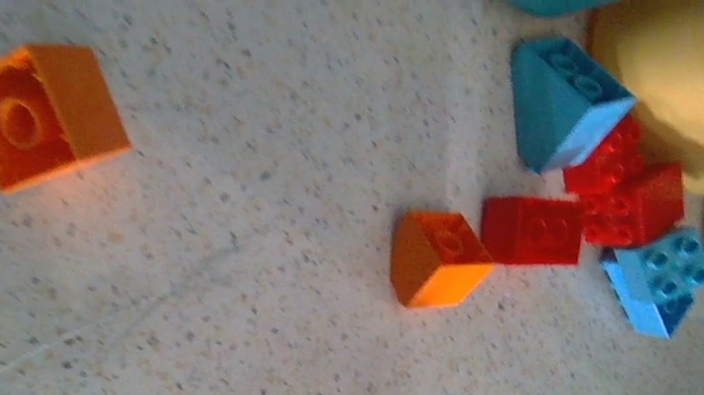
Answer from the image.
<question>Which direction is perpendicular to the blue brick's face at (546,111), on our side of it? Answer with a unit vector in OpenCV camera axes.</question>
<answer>x=-0.80, y=0.20, z=-0.57</answer>
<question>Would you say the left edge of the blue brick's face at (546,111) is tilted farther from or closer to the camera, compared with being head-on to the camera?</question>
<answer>farther from the camera</answer>
